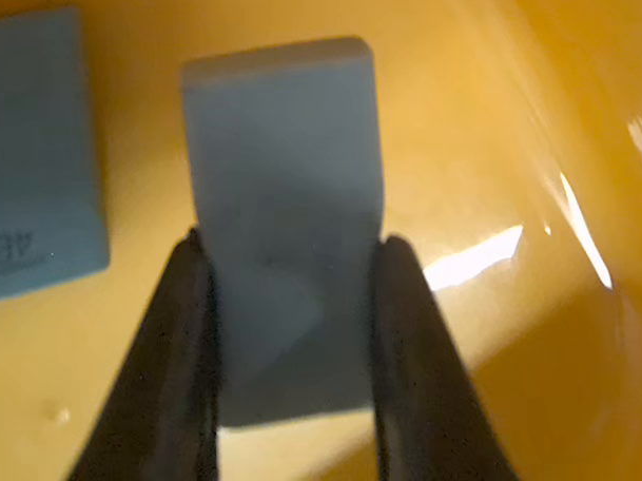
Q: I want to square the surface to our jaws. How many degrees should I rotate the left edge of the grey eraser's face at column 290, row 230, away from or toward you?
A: Turn it away from me by 8°.
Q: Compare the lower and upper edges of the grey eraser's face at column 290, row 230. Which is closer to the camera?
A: Upper.
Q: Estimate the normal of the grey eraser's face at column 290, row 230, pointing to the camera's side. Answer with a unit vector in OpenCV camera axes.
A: x=0.16, y=0.45, z=-0.88
